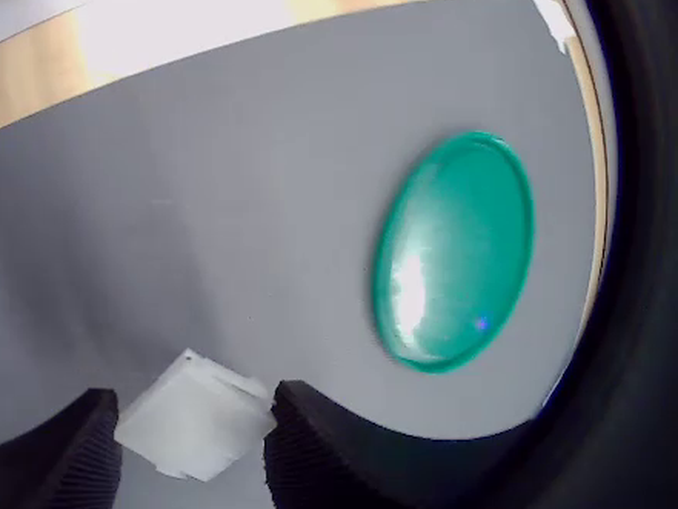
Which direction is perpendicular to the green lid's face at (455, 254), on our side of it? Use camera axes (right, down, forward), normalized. (0.34, 0.08, -0.94)
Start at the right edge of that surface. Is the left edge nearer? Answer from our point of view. yes
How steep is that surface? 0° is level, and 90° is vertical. 1 degree
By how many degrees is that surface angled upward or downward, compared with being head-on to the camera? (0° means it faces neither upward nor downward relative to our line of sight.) downward by 6 degrees
